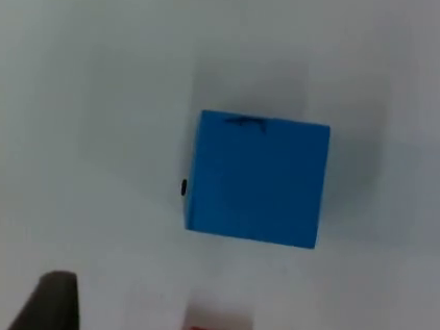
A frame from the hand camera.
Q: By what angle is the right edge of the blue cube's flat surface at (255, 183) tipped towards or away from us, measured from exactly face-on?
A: Away from us by 7°.
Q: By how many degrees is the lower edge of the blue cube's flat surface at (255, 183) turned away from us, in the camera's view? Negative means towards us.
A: 0
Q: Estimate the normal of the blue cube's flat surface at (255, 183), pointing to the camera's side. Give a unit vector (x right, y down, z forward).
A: (0.06, -0.03, -1.00)
